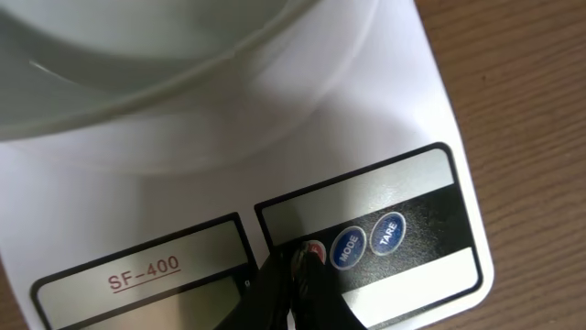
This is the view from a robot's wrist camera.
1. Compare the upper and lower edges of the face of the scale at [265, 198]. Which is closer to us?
Upper
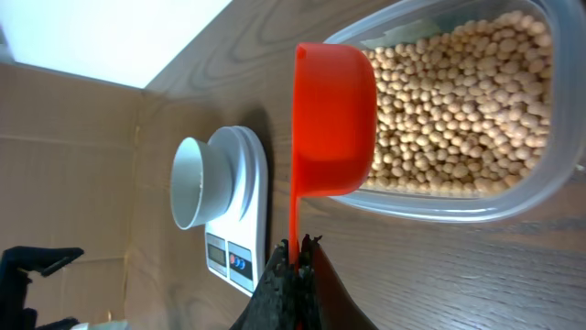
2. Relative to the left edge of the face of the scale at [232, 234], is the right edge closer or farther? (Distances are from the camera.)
Closer
